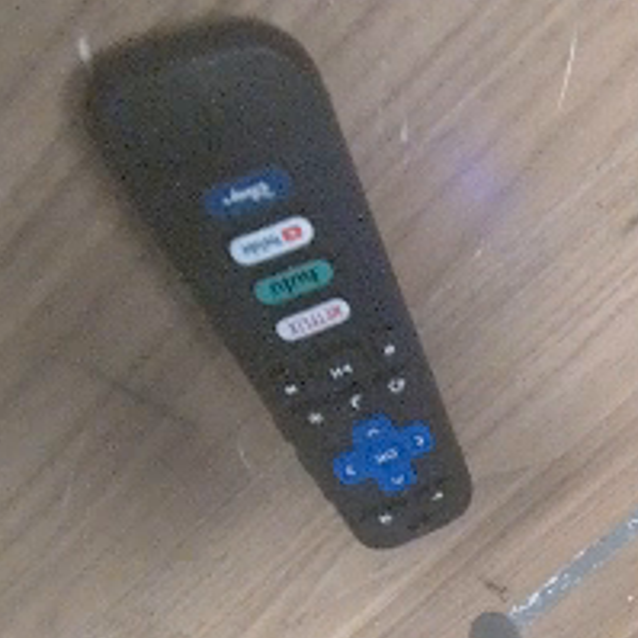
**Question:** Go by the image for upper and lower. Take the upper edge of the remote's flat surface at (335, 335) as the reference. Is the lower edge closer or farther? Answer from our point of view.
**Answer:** Farther

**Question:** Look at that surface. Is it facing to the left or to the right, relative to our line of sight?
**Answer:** Right

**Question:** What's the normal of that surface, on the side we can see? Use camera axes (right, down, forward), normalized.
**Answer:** x=0.22, y=0.55, z=-0.81

